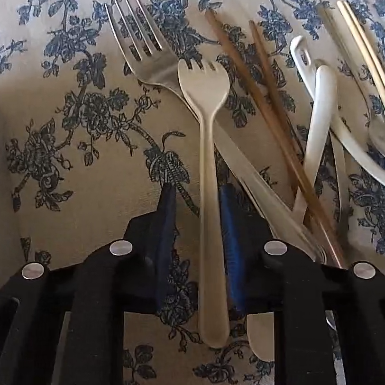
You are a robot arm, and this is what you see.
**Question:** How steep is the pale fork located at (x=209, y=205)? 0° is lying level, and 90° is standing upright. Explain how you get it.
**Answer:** Ends: upper (x=203, y=59); lower (x=213, y=348)
Axis, lower to upper (right, down, forward): [-0.02, -0.99, 0.14]
Up: [0.13, -0.19, -0.97]
Result: 2°

